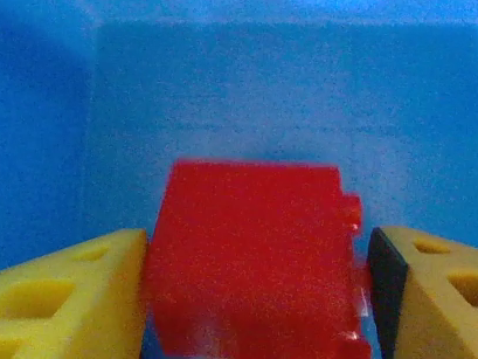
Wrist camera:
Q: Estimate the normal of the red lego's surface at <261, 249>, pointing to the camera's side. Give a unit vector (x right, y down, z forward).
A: x=-0.09, y=-0.55, z=-0.83
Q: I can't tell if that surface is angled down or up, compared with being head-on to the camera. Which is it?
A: Up.
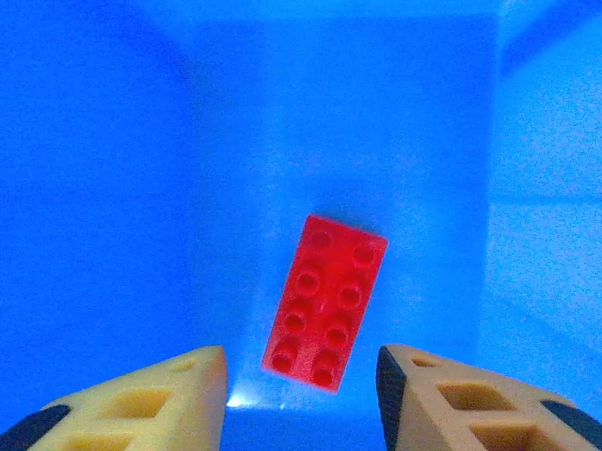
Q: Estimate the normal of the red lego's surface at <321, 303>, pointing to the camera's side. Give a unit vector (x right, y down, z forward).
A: x=-0.11, y=0.06, z=-0.99
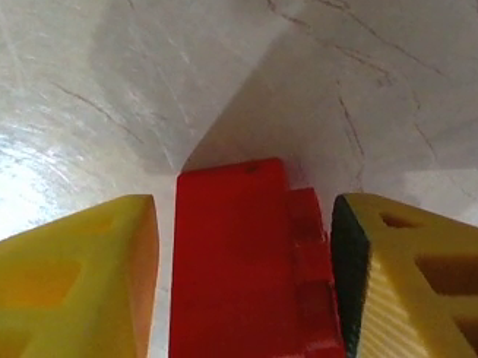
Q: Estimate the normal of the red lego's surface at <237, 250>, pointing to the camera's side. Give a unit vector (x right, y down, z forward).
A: x=-0.15, y=-0.61, z=-0.78
